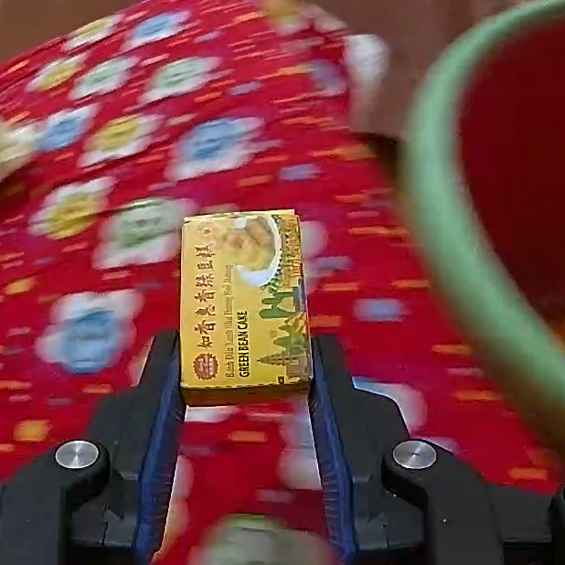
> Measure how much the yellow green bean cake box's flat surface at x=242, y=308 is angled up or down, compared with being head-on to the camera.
up by 27 degrees
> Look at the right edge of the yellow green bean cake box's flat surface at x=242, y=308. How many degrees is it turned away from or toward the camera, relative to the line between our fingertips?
toward the camera by 7 degrees
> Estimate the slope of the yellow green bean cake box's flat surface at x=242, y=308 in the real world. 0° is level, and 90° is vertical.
10 degrees
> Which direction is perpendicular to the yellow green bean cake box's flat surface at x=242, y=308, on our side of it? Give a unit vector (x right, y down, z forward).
x=-0.07, y=-0.49, z=-0.87
